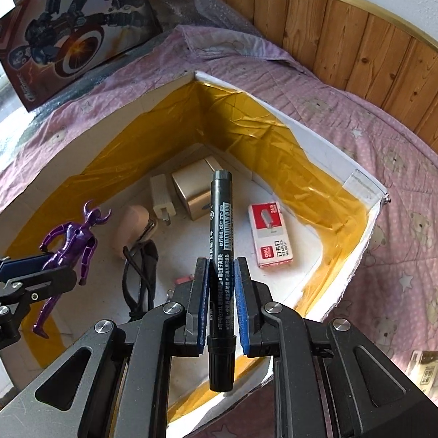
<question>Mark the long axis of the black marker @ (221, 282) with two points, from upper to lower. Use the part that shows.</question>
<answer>(221, 170) and (221, 391)</answer>
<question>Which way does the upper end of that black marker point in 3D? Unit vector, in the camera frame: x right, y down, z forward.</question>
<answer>(0.01, -0.91, 0.42)</answer>
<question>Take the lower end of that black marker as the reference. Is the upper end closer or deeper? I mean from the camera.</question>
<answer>Deeper</answer>
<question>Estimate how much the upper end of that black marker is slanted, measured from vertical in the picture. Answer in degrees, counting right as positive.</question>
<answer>0</answer>
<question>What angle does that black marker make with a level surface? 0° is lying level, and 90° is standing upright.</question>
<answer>0 degrees</answer>
